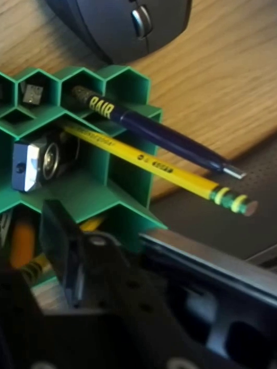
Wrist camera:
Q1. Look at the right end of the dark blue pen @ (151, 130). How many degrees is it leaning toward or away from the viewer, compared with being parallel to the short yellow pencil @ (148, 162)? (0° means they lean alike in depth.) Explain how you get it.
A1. Ends: right (243, 177); left (71, 90)
Axis, left to right (right, down, forward): x=0.66, y=0.50, z=-0.55
Other ends: right (254, 211); left (61, 122)
Other axis, left to right: x=0.69, y=0.41, z=-0.60
Result: 2° away from the viewer

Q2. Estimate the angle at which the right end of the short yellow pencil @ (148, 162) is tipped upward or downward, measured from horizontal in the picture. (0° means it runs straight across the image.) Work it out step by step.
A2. Ends: right (254, 211); left (61, 122)
Result: 25° downward

